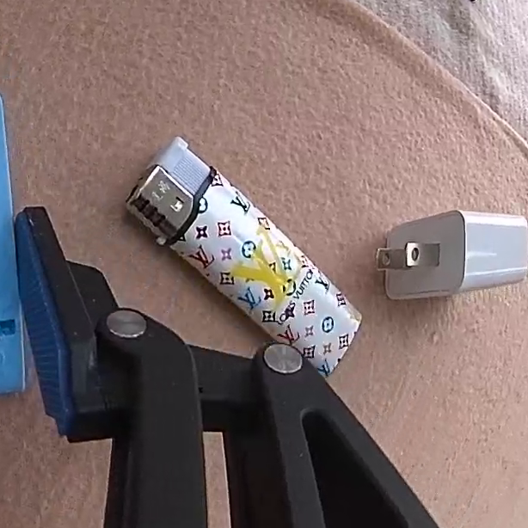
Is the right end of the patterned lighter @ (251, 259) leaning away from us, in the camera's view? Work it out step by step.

Ends: right (346, 355); left (151, 163)
Axis, left to right (right, down, forward): [0.68, 0.63, 0.38]
Result: yes

